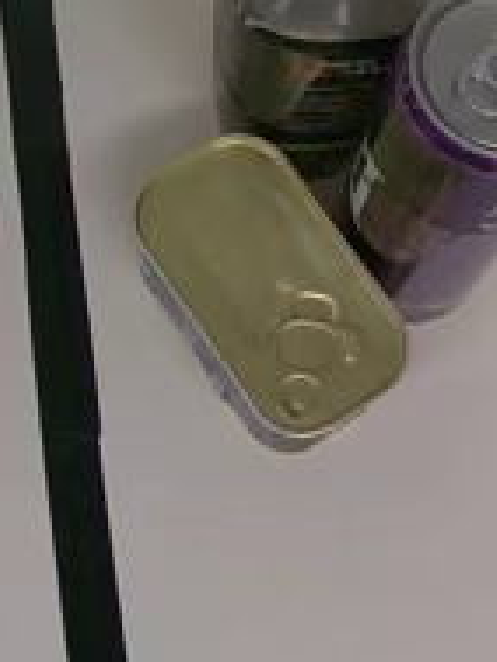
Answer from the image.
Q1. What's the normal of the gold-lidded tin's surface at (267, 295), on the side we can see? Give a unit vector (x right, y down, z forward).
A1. x=0.04, y=-0.22, z=-0.97

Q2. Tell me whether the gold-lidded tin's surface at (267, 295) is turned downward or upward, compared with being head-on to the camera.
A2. upward

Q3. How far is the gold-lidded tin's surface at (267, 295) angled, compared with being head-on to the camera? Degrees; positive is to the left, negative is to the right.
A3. -3

